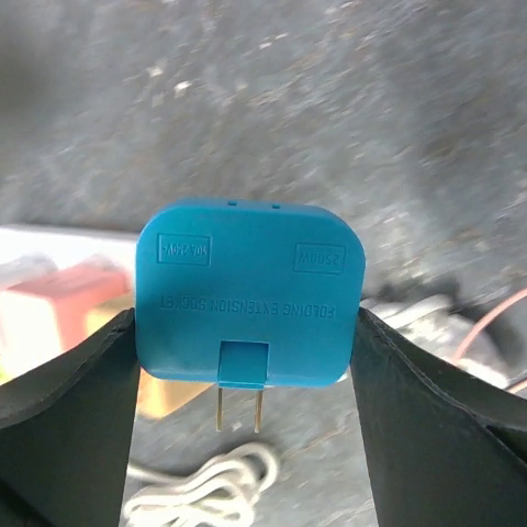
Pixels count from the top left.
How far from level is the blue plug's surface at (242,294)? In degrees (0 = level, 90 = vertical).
35 deg.

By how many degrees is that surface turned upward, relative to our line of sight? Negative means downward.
-21

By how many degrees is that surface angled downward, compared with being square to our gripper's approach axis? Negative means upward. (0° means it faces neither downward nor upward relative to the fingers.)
-34

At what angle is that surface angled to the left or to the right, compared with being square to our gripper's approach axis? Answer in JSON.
{"direction": "right", "degrees": 1}

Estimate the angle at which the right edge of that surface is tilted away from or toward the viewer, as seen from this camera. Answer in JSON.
{"direction": "none", "degrees": 0}

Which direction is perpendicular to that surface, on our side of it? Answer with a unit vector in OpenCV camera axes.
(0.04, 0.29, -0.96)

